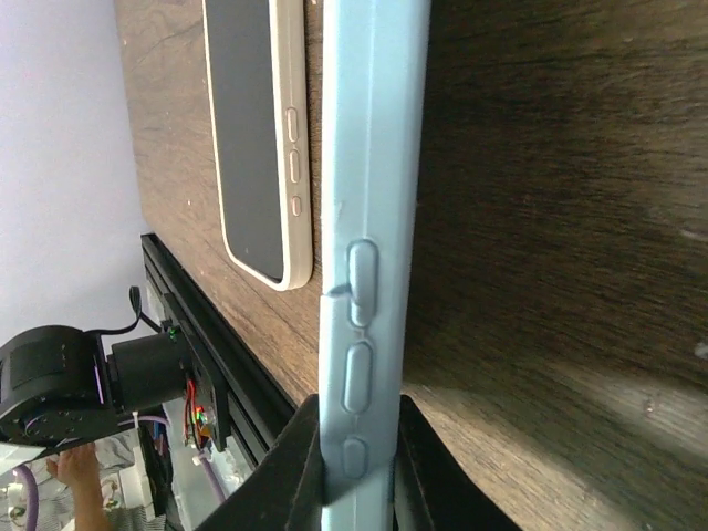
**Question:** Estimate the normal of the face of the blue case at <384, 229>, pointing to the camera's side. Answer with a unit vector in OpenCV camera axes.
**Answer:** x=0.02, y=0.27, z=-0.96

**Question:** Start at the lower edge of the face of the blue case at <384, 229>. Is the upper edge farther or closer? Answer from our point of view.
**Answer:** closer

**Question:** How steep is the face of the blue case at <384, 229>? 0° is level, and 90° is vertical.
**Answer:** 58 degrees

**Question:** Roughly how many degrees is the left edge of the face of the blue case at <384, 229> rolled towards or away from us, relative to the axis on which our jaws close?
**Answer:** towards by 2 degrees

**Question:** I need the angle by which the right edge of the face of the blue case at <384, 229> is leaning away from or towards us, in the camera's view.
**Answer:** away by 5 degrees

